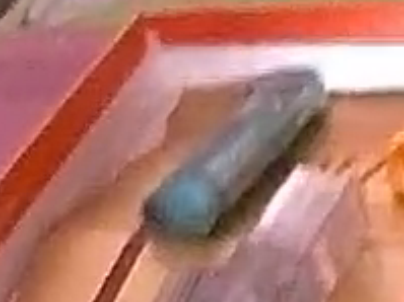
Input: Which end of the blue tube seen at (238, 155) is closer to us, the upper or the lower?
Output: lower
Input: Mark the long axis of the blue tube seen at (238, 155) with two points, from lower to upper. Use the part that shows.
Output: (159, 236) and (317, 75)
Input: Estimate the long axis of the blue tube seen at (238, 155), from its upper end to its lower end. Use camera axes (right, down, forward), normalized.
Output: [-0.51, 0.49, -0.70]
